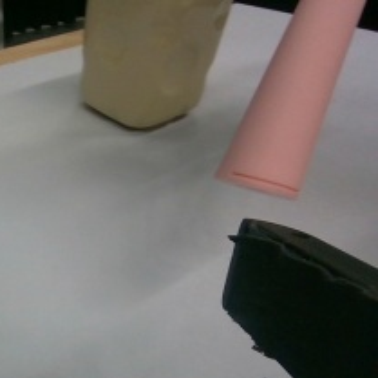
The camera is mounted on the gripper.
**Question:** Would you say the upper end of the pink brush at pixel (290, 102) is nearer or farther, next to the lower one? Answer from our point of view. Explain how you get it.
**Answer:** Ends: upper (334, 0); lower (254, 187)
Axis, lower to upper (right, down, forward): (0.33, -0.86, 0.38)
Result: Farther

